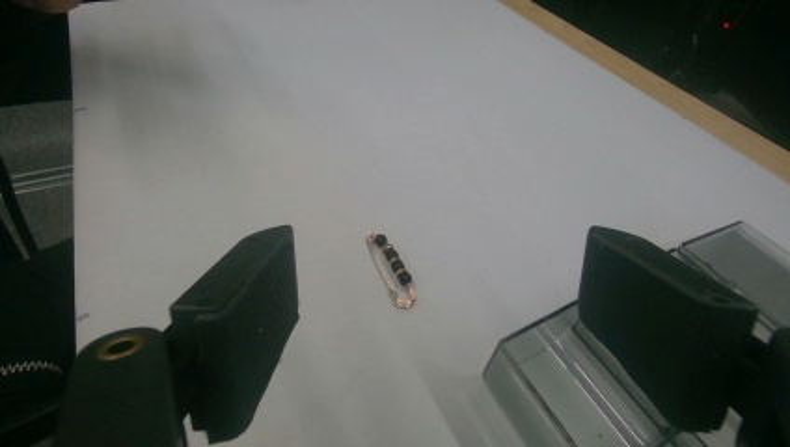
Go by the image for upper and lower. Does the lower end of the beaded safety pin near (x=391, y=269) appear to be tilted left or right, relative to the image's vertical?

right

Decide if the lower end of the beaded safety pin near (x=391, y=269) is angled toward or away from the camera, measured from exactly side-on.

toward

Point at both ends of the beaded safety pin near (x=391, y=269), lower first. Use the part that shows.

(x=411, y=307) and (x=371, y=232)

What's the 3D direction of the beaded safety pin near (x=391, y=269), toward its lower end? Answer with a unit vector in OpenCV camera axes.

x=0.42, y=0.71, z=-0.57

